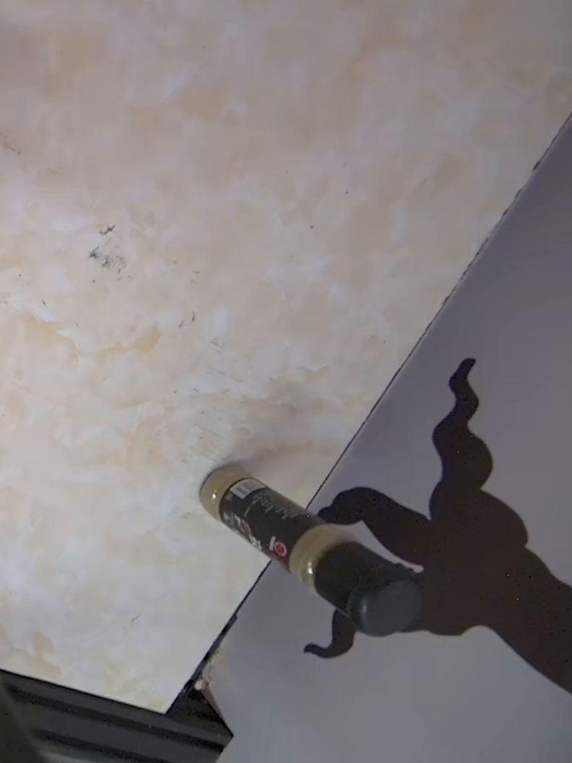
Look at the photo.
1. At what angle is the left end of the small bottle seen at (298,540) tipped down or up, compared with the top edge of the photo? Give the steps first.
Ends: left (208,475); right (414,623)
Result: up by 36°
